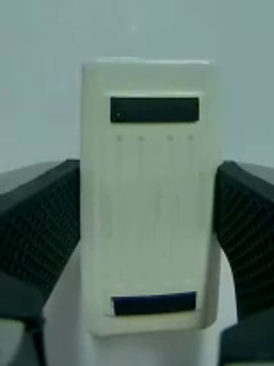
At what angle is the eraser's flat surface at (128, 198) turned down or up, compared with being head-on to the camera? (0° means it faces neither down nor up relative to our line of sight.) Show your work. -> Normal (right, down, forward): (0.00, 0.32, -0.95)
Result: Down by 22 deg
